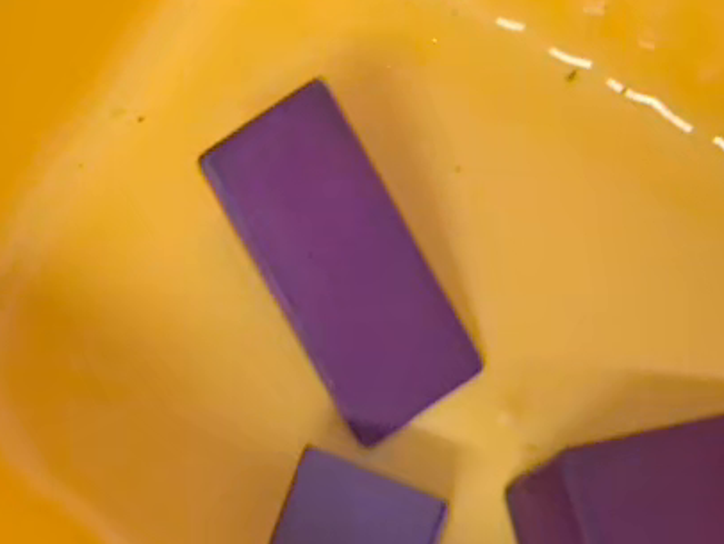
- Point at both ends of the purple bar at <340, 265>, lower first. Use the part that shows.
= <423, 413> and <257, 116>
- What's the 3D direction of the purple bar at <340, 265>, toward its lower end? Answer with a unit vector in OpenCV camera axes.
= (0.51, 0.86, -0.03)
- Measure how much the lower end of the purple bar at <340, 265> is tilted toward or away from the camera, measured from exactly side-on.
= 3° toward
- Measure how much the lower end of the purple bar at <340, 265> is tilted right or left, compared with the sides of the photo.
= 29° right
